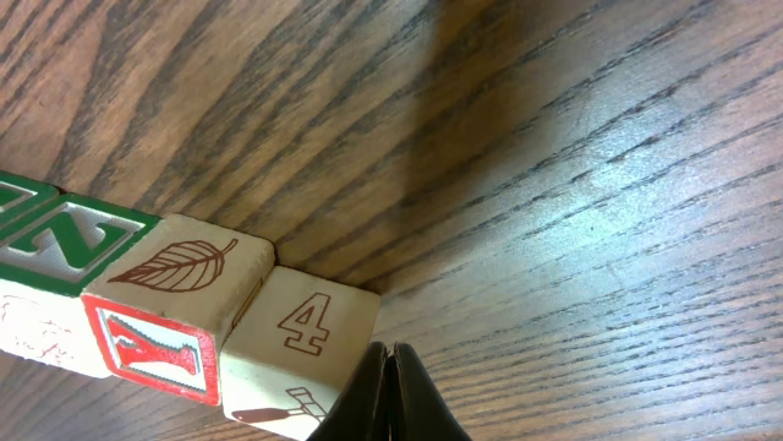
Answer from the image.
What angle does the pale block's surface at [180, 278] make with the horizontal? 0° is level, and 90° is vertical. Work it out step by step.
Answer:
Normal (right, down, forward): (0.22, -0.76, -0.62)
Up: (-0.17, 0.55, -0.82)
Result: 87°
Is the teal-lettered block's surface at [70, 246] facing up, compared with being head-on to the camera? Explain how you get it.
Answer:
Normal (right, down, forward): (0.18, -0.75, -0.64)
Result: yep
